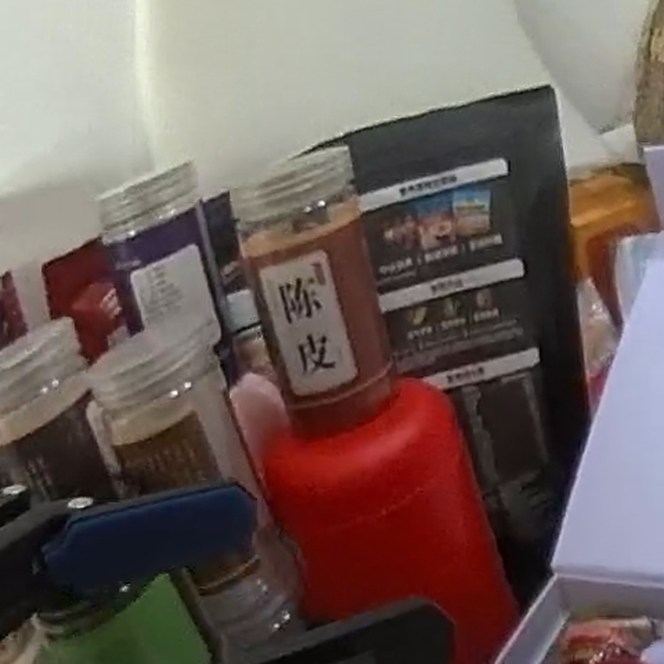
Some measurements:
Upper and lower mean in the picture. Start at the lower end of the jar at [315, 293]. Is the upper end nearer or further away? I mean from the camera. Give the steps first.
Ends: upper [291, 157]; lower [349, 428]
Axis, lower to upper (right, down, forward): [-0.26, -0.94, -0.22]
Result: Nearer

